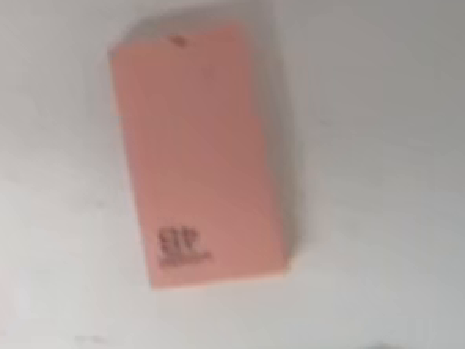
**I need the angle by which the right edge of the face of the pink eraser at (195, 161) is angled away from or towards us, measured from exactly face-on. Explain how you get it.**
Normal (right, down, forward): [-0.02, 0.02, -1.00]
Result: 3° towards us.

